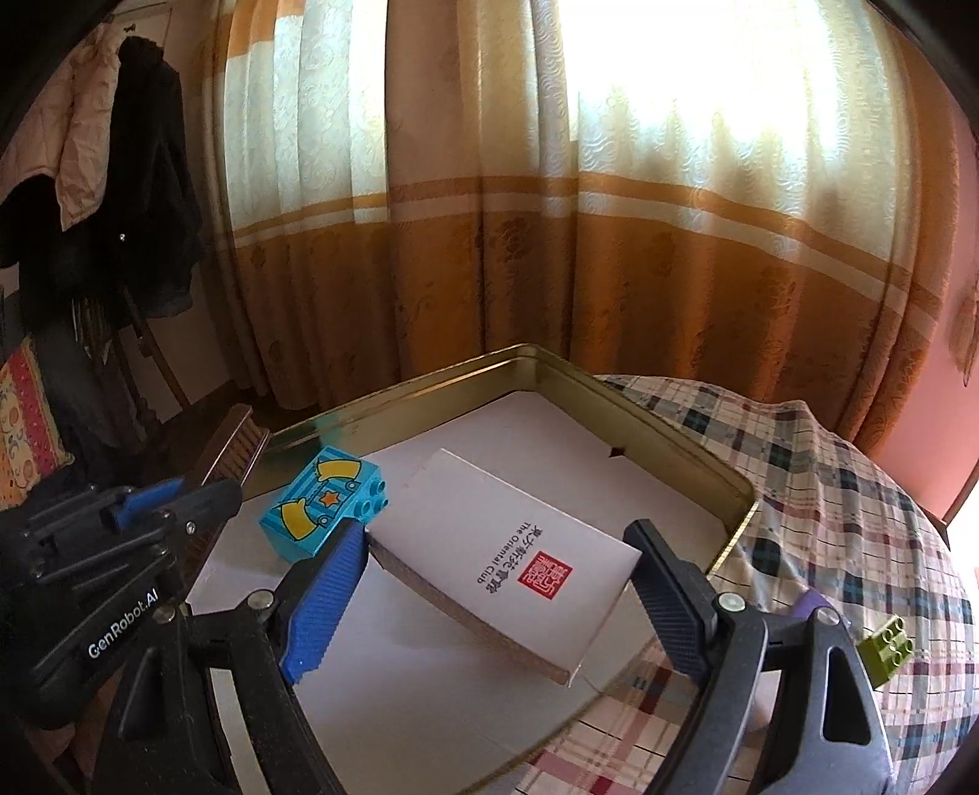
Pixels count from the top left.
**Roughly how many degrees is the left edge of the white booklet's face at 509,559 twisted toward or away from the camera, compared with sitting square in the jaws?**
7 deg away

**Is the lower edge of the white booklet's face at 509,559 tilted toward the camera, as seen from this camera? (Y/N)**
Y

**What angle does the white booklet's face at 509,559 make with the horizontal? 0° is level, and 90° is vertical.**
11 deg

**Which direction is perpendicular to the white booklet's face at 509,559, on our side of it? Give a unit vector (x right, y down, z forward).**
x=-0.12, y=-0.73, z=-0.67

